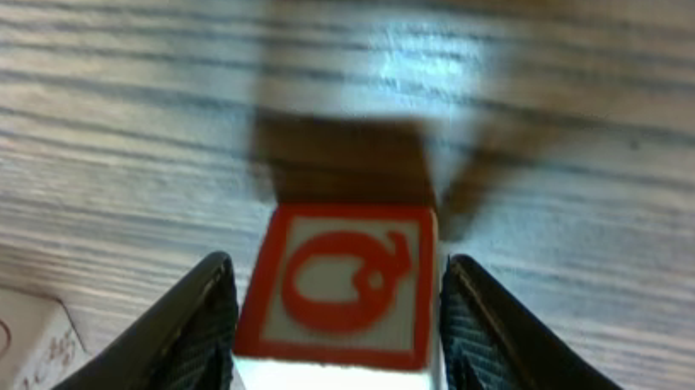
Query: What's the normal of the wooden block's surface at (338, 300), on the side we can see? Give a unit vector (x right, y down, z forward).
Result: (-0.11, -0.59, -0.80)
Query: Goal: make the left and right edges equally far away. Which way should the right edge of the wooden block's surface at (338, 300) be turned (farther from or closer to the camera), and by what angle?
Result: turn it farther from the camera by 8 deg
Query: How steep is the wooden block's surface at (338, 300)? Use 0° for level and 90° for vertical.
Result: 85 deg
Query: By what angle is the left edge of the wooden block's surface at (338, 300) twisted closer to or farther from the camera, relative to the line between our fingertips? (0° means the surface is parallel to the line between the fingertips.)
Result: farther from the camera by 7 deg
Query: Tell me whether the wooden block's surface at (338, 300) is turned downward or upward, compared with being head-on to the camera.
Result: upward
